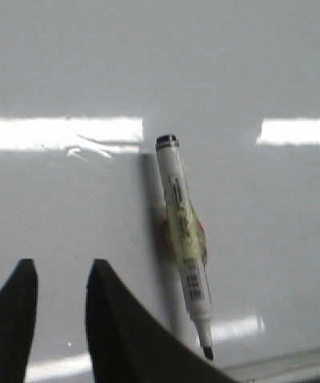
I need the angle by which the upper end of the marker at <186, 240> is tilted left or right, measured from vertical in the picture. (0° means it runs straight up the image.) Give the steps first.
Ends: upper <166, 135>; lower <210, 359>
Result: 11 degrees left
